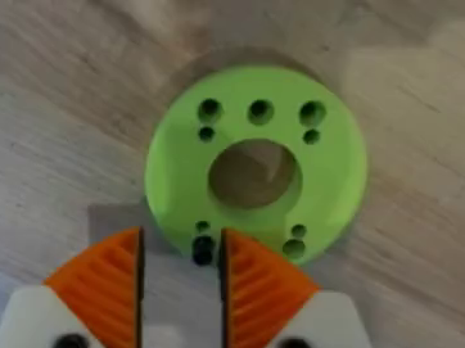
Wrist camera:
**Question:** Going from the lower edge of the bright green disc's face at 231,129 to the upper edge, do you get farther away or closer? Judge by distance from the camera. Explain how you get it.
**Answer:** Normal (right, down, forward): (0.05, 0.32, -0.95)
Result: Closer.

